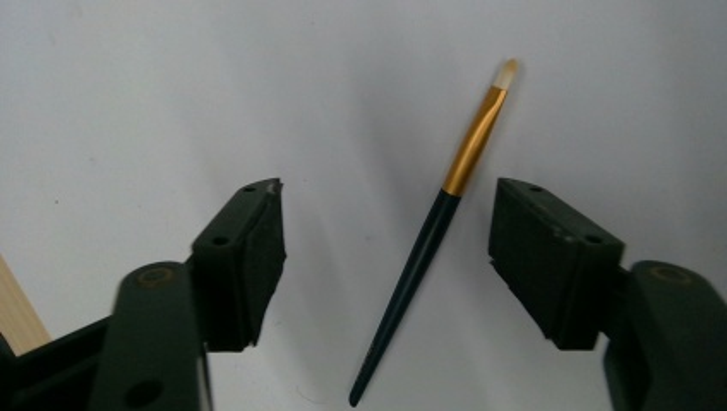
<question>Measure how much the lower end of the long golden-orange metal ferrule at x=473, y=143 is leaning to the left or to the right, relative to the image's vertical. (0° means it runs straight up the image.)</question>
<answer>To the left by 25°</answer>
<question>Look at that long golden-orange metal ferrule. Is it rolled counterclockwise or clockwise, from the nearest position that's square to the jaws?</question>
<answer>Clockwise</answer>
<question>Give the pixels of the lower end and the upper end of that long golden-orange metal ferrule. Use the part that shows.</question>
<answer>x=449, y=194 and x=500, y=88</answer>
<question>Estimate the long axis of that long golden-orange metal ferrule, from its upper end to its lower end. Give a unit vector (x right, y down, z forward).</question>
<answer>(-0.35, 0.88, 0.34)</answer>
